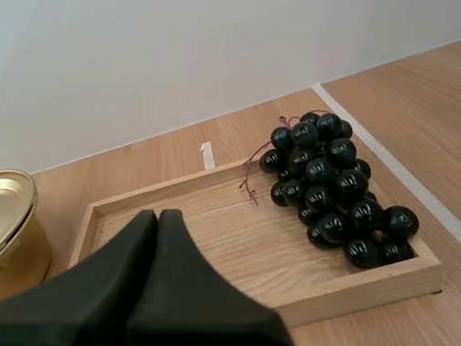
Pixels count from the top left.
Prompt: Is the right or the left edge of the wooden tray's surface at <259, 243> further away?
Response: left

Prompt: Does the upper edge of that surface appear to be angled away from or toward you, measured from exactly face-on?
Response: away

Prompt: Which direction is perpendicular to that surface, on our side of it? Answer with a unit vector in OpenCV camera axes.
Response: (-0.25, -0.76, -0.60)

